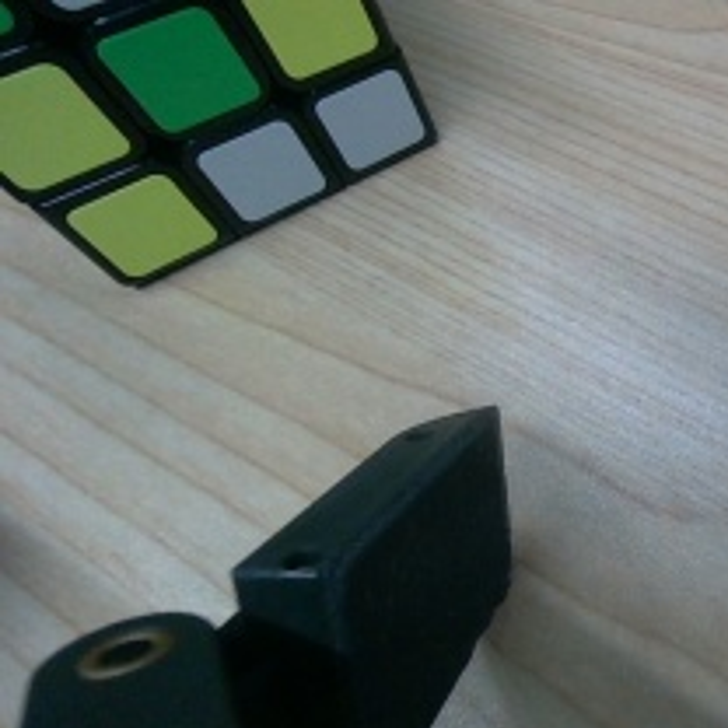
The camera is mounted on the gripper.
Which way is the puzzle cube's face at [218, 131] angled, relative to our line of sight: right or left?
right

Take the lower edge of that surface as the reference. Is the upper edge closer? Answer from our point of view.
yep

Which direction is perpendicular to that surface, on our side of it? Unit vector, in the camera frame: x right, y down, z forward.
[0.38, 0.64, -0.67]

